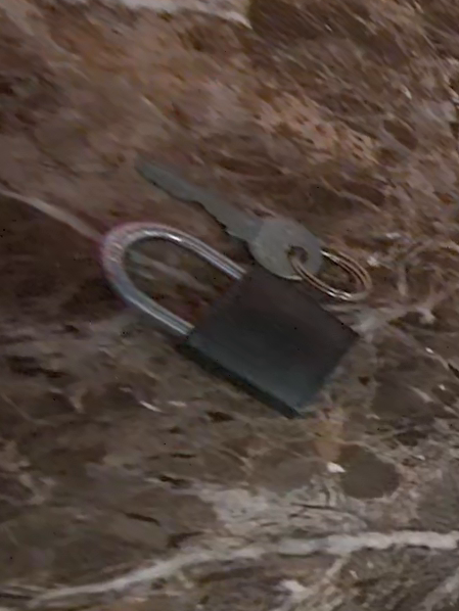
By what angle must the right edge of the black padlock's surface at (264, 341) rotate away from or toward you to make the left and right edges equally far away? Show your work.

Normal (right, down, forward): (0.22, -0.36, -0.91)
Result: turn it toward me by 15°

